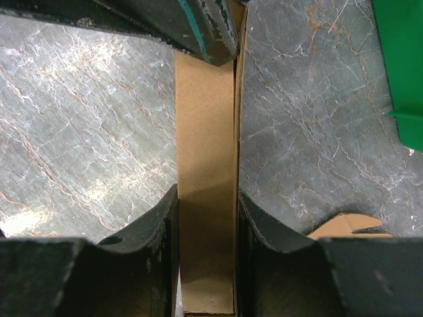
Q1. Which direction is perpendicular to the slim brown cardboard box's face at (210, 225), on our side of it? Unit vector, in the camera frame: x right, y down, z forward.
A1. x=-0.09, y=0.10, z=-0.99

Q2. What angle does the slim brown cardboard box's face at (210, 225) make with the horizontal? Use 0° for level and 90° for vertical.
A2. 12°

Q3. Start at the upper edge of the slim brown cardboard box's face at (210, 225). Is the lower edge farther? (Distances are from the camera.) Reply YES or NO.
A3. YES

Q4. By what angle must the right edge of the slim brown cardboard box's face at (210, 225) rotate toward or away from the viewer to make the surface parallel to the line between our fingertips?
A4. turn it 6° away from the viewer

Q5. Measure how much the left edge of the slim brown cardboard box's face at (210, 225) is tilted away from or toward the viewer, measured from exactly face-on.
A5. 6° away from the viewer

